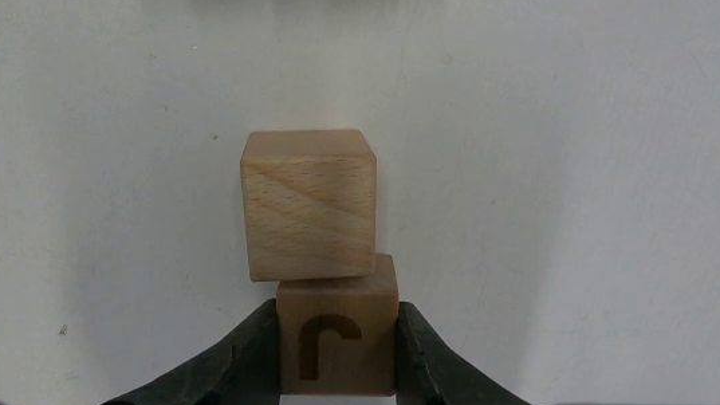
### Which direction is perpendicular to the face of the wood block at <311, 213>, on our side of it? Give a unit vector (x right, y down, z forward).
(0.12, 0.32, -0.94)

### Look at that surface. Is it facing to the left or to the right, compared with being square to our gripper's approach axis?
to the right

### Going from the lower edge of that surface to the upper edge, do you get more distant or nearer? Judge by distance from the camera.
nearer

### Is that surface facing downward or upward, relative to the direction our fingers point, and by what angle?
upward by 26 deg

